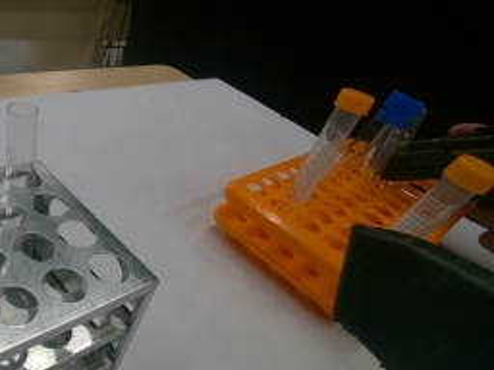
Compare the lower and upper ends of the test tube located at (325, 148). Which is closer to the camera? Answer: the upper end
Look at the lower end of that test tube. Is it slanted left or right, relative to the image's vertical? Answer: left
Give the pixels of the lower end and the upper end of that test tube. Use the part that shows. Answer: (294, 200) and (359, 91)
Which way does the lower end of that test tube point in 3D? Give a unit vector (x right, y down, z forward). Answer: [-0.40, 0.85, 0.36]
